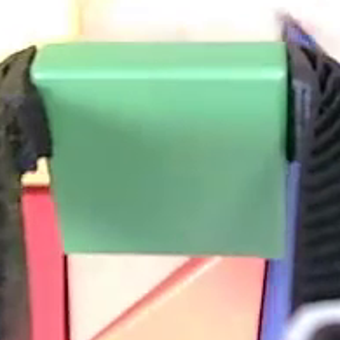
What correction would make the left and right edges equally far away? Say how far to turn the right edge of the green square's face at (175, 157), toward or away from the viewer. turn it away from the viewer by 7°
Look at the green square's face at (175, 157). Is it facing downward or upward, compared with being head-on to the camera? downward
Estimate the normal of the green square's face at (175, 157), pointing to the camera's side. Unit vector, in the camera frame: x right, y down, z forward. [-0.11, 0.64, -0.76]
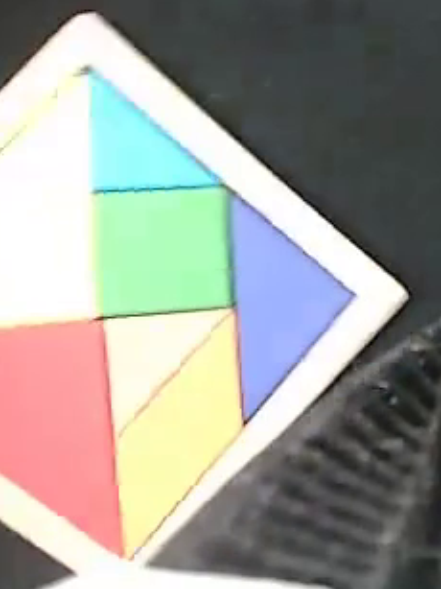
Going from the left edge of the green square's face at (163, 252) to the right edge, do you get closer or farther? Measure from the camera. closer
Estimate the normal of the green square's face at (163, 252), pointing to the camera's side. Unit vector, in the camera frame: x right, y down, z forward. [-0.14, 0.12, -0.98]
